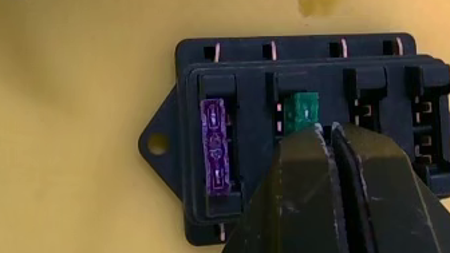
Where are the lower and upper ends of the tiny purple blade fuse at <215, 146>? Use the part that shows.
<220, 195> and <210, 99>
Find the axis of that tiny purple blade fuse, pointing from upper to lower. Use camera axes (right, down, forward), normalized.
[0.10, 0.99, 0.00]
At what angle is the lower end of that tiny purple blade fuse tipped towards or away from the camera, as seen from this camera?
2 degrees away
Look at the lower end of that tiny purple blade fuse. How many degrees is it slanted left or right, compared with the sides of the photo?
6 degrees right
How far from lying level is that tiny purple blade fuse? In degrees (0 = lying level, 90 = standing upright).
0 degrees
